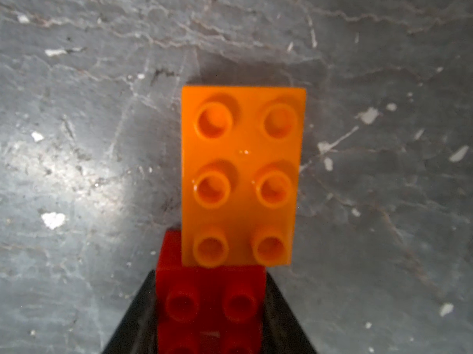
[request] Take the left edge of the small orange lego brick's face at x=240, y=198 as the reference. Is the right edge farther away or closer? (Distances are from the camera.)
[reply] Farther away.
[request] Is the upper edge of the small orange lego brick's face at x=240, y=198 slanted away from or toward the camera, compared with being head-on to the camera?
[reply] Toward.
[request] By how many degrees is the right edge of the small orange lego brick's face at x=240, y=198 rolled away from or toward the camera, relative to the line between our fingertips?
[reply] 3° away.
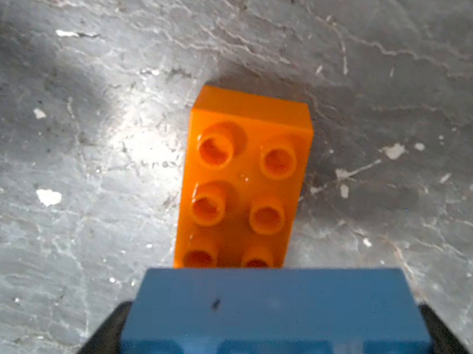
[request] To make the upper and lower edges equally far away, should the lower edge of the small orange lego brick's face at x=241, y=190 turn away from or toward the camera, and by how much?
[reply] Turn it 29° toward the camera.
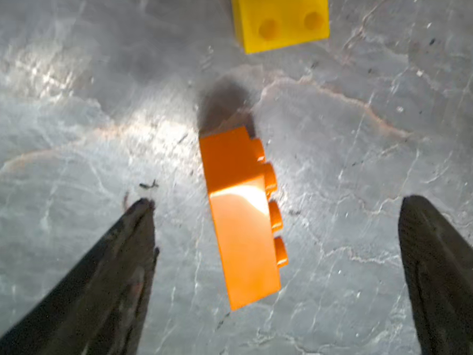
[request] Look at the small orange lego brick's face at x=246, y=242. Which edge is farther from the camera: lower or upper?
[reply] Lower.
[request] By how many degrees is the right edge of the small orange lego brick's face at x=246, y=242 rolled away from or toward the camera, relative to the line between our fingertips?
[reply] 16° away.
